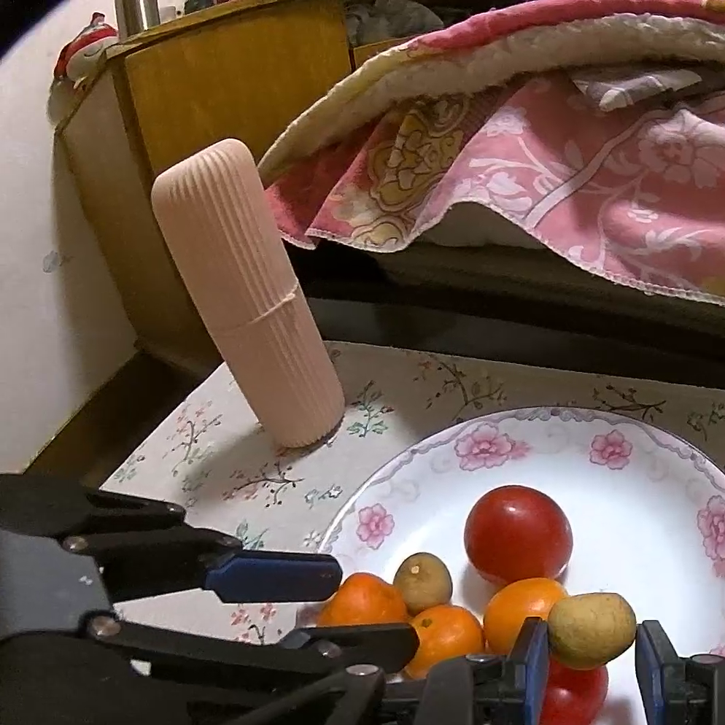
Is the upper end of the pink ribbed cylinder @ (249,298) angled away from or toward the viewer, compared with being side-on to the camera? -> toward the viewer
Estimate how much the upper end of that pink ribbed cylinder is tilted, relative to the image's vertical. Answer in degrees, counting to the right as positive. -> -24
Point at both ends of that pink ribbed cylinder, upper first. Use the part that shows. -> (193,154) and (319,439)
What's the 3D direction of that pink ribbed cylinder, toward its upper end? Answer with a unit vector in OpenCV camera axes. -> x=-0.35, y=-0.80, z=-0.49
